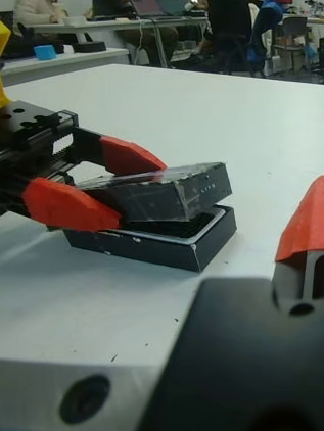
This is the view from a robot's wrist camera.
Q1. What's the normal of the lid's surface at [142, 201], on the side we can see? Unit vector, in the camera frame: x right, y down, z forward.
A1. [-0.57, 0.48, -0.67]

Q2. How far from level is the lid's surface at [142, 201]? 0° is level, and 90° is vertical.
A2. 84°

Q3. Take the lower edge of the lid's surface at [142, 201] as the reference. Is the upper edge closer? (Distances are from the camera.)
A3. yes

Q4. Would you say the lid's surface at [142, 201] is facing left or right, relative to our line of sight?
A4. left

